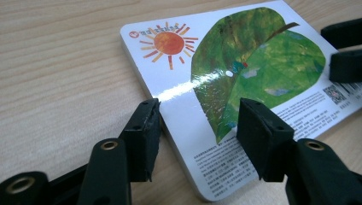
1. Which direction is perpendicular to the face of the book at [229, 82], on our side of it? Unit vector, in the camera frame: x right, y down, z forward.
x=0.18, y=-0.46, z=-0.87
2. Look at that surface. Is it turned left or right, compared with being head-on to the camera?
right
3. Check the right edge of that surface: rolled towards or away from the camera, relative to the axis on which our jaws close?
away from the camera
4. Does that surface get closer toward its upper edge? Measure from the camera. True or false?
false
